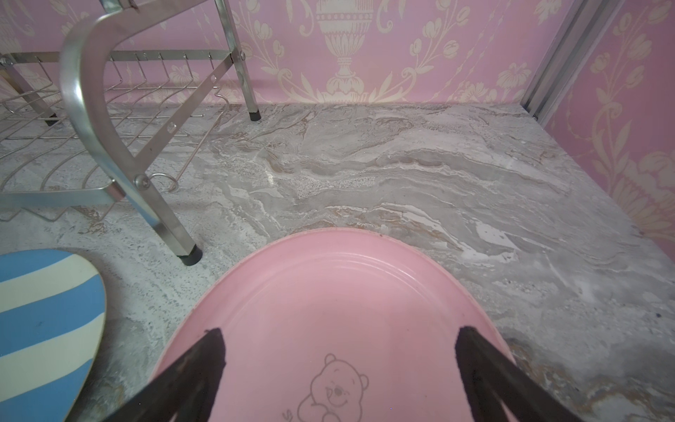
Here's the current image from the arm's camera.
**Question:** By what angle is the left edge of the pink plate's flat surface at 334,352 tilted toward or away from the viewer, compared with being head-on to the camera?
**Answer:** Away from the viewer by 2°.

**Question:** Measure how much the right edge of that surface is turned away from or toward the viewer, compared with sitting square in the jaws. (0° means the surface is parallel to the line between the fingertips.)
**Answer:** Toward the viewer by 1°.

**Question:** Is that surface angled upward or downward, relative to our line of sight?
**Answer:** Upward.

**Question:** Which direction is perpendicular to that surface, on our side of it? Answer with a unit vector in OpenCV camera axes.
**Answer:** [-0.03, -0.68, -0.73]

